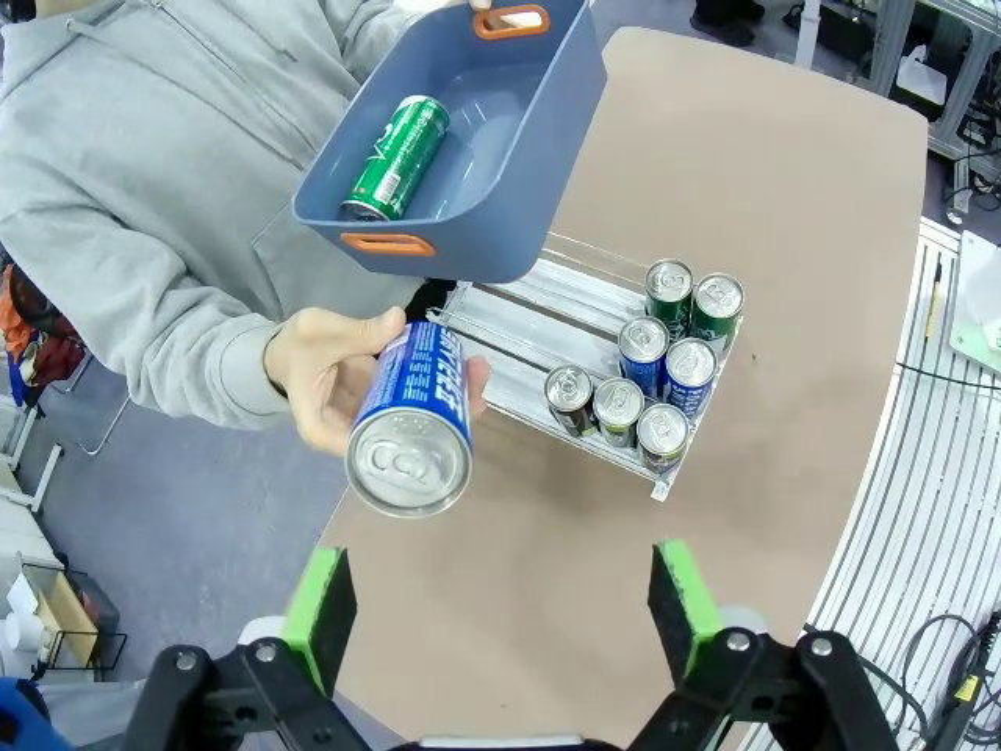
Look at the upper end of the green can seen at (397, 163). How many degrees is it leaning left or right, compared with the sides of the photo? right by 30°
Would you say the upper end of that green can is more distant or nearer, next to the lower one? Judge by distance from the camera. more distant
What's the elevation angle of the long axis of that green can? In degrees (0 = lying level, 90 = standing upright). 2°
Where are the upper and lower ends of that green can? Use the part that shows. (435, 100) and (361, 227)
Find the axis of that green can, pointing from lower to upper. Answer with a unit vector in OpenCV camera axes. (0.36, -0.90, 0.26)
